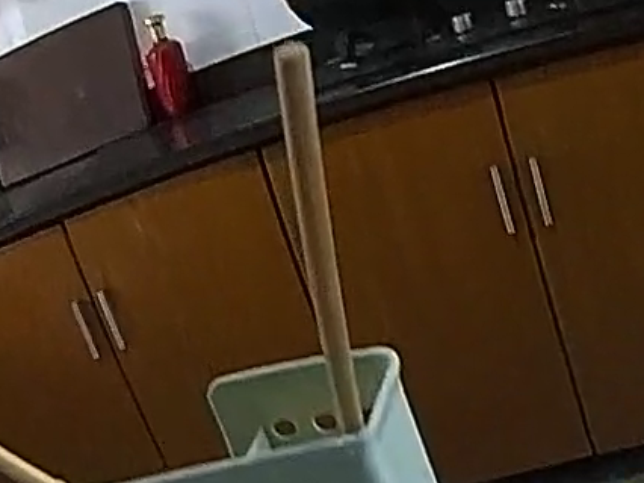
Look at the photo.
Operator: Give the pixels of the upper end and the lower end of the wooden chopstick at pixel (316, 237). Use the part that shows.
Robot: (289, 40) and (354, 432)
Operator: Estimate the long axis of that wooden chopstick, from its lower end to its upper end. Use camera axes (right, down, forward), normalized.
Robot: [-0.13, -0.75, -0.65]
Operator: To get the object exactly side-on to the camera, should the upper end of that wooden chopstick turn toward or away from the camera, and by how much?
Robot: Turn it 42 degrees away from the camera
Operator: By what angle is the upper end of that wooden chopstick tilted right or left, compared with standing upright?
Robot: 7 degrees right
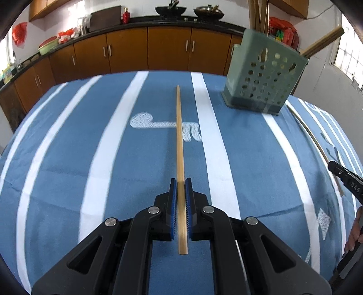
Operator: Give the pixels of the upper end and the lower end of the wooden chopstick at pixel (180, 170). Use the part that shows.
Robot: (178, 85) and (183, 254)
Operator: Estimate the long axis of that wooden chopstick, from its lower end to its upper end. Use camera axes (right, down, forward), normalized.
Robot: [-0.03, -0.75, 0.66]
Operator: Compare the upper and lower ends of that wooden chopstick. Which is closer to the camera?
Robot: The lower end
